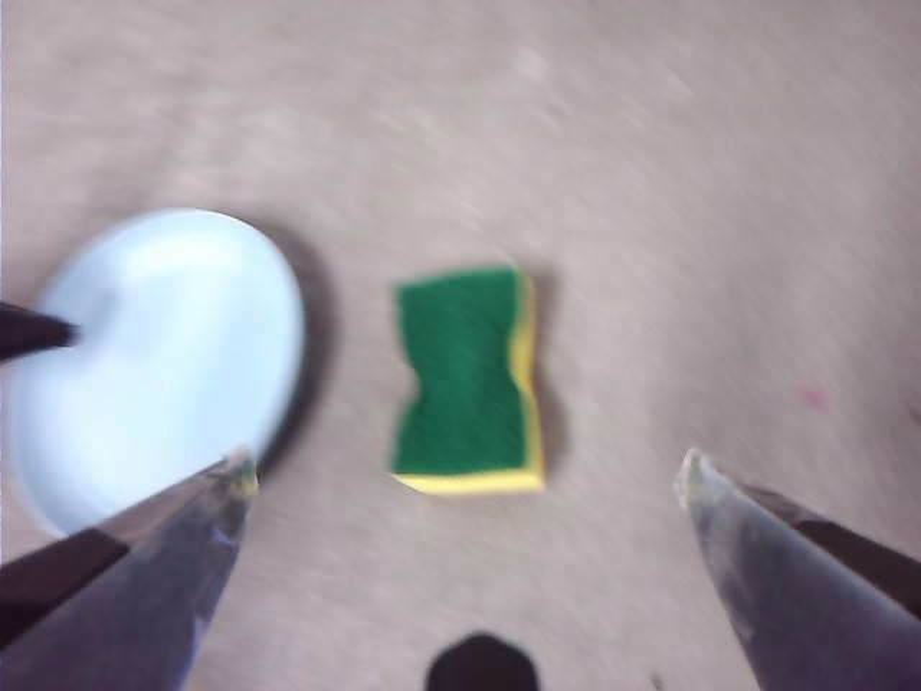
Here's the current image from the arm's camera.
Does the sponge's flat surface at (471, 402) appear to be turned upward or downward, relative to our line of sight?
up
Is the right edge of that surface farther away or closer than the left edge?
closer
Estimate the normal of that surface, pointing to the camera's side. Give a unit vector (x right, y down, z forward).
x=-0.31, y=-0.34, z=-0.89
